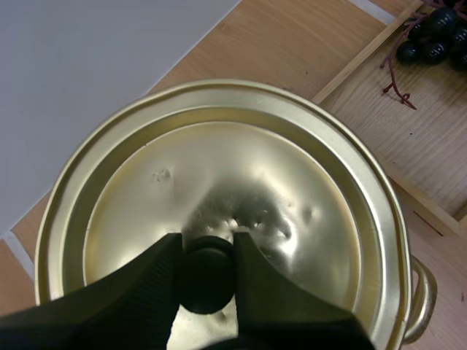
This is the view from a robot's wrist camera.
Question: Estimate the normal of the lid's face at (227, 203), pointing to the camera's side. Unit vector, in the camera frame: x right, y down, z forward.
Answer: x=-0.10, y=-0.05, z=-0.99

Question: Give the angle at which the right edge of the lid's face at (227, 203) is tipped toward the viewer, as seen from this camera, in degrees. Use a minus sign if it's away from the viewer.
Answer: 7

